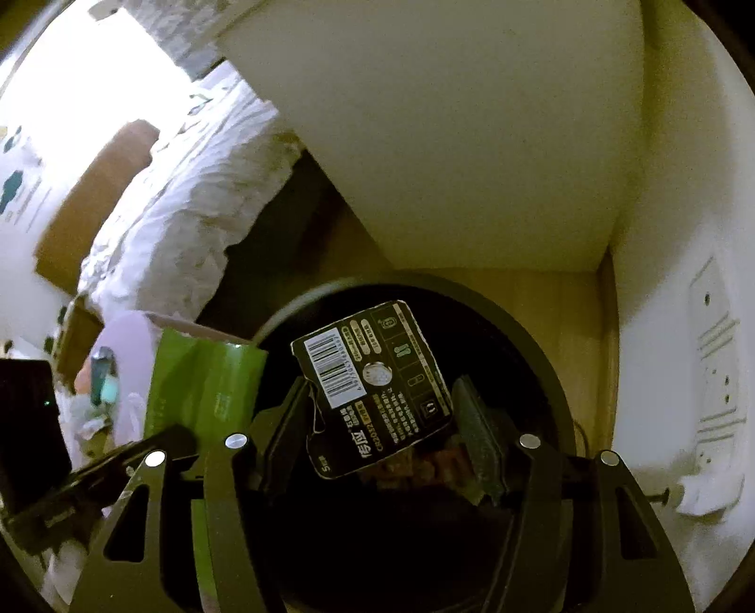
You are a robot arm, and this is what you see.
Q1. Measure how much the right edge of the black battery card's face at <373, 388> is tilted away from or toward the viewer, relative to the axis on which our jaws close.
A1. 1 degree away from the viewer

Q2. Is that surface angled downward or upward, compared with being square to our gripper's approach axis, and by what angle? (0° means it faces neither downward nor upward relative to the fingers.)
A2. 36 degrees upward

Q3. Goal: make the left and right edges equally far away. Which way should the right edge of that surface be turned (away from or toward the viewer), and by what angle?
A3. 0 degrees

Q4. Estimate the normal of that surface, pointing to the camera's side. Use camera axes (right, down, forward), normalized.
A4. (0.01, -0.39, -0.92)

